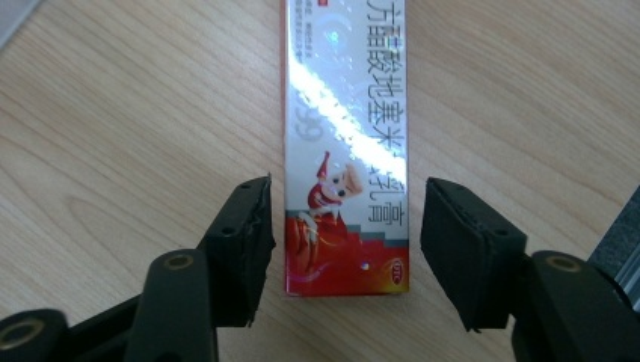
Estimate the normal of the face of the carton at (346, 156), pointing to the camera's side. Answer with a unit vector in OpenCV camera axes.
x=0.00, y=-0.01, z=-1.00
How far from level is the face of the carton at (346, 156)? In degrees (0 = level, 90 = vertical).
1°
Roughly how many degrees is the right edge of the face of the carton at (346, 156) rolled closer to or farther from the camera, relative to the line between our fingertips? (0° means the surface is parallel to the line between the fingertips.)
0°
